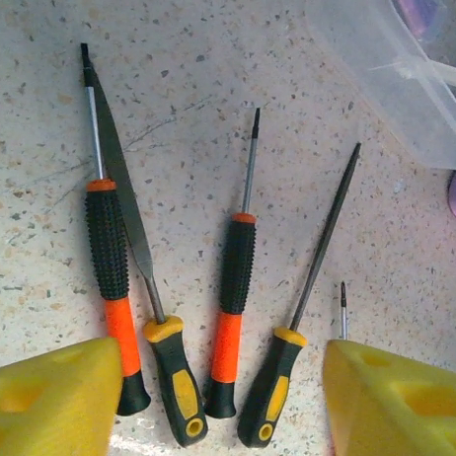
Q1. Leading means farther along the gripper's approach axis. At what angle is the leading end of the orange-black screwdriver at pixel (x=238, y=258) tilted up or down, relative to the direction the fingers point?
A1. 62 degrees up.

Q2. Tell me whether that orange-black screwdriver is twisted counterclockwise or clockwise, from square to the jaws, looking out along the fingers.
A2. Clockwise.

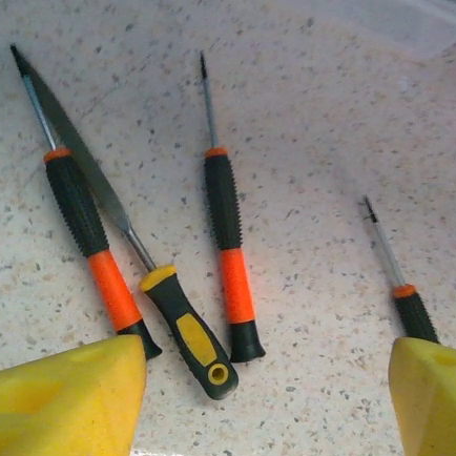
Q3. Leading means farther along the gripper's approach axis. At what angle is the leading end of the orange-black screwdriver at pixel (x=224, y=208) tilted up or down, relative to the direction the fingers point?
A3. 53 degrees up.

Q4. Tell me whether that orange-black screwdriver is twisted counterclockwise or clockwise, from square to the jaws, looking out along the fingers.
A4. Counterclockwise.

